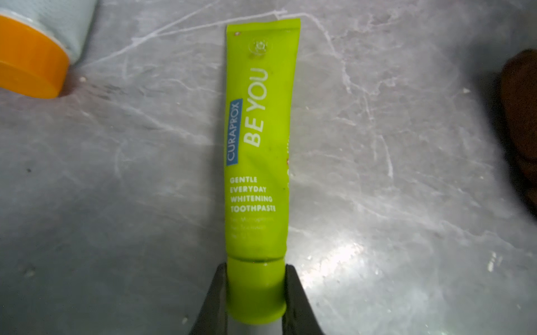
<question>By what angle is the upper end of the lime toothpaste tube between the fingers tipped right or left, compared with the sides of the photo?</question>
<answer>1° right</answer>
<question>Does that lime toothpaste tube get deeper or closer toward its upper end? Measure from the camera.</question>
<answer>deeper</answer>
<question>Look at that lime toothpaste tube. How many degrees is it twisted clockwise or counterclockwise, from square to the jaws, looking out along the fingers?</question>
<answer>2° clockwise</answer>
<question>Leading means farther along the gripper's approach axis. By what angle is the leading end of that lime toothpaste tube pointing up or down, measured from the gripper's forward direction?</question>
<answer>53° up</answer>
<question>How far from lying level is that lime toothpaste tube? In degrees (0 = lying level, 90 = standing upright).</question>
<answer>2°</answer>
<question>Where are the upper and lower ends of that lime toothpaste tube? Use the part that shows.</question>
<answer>(261, 16) and (254, 324)</answer>
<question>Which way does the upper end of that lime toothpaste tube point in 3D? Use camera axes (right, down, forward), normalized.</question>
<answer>[0.01, -0.98, 0.18]</answer>
